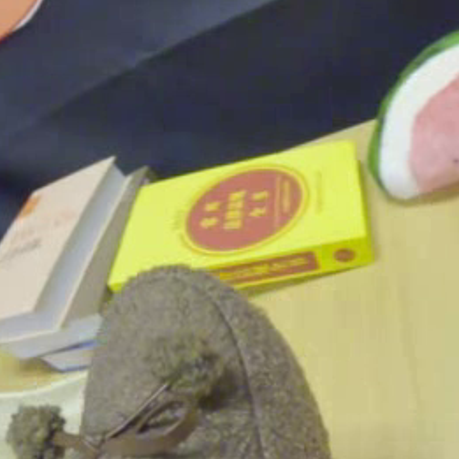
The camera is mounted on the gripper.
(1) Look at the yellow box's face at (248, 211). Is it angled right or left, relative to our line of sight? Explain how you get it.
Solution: Normal (right, down, forward): (-0.34, -0.69, -0.64)
Result: left
